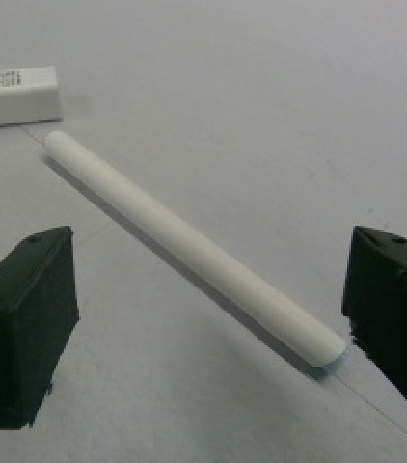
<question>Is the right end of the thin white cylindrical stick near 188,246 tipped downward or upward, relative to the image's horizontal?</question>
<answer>Down.</answer>
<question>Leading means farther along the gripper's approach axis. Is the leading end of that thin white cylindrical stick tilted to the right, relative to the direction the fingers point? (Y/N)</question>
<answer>N</answer>
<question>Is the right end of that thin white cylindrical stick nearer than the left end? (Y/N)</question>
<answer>Y</answer>
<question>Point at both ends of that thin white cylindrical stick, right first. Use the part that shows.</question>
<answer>336,359 and 47,137</answer>
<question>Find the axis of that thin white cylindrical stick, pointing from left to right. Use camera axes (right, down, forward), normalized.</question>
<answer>(0.75, 0.55, -0.36)</answer>
